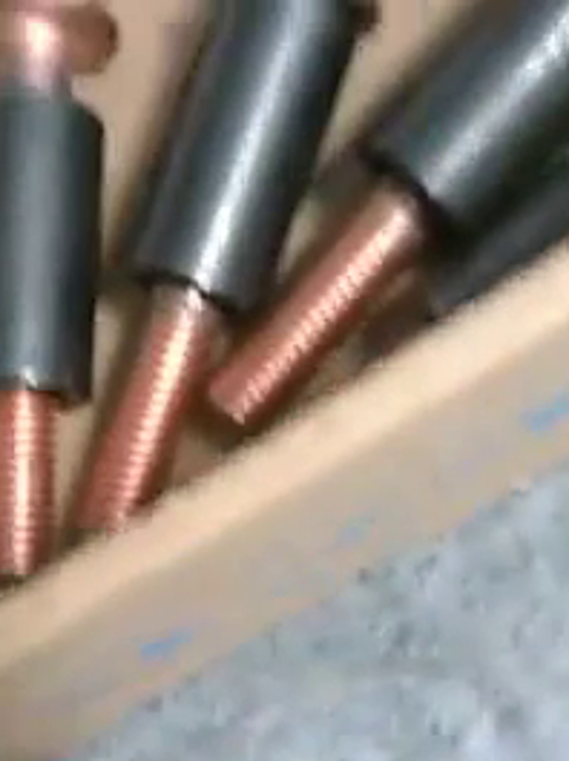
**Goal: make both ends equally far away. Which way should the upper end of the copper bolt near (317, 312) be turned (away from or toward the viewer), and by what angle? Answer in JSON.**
{"turn": "toward", "degrees": 5}

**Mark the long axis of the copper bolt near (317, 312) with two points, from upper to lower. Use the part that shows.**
(416, 200) and (223, 417)

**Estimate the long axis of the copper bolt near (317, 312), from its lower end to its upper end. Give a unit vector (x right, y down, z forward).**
x=0.68, y=-0.73, z=0.04

